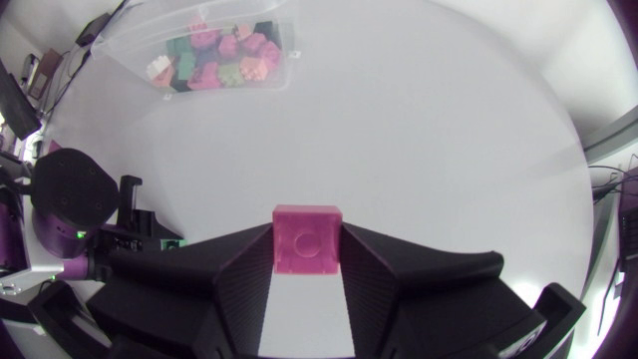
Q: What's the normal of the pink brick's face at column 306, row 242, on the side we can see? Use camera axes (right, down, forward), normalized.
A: (0.02, 0.04, -1.00)
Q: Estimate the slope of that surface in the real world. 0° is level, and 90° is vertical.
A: 14°
